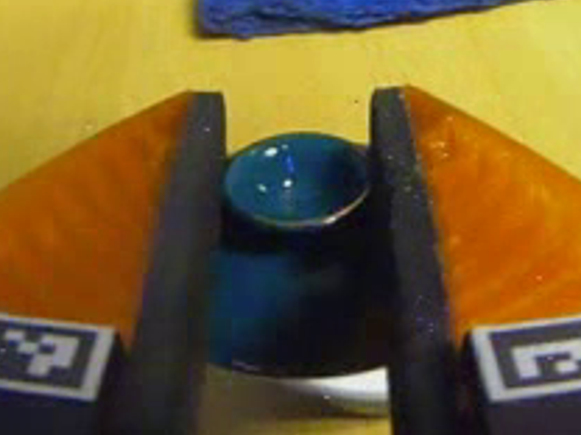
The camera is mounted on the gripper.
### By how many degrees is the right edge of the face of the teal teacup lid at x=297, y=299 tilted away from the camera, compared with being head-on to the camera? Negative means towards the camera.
-1

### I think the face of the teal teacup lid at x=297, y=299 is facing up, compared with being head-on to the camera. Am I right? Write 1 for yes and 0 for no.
1

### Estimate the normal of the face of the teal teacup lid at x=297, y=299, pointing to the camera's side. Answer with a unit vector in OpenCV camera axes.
[-0.02, -0.55, -0.84]

